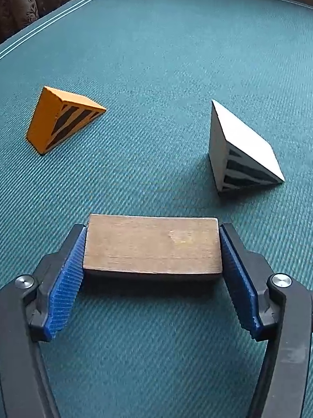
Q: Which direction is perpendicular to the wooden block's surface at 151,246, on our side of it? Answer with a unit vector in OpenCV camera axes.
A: (0.00, -0.49, -0.87)
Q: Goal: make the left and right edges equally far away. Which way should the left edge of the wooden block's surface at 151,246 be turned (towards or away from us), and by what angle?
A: turn it 1 deg towards us
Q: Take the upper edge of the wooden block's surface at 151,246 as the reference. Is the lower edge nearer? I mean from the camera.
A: yes
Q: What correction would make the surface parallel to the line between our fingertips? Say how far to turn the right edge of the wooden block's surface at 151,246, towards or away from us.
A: 0 deg
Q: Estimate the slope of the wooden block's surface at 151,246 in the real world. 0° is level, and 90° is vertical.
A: 4 deg
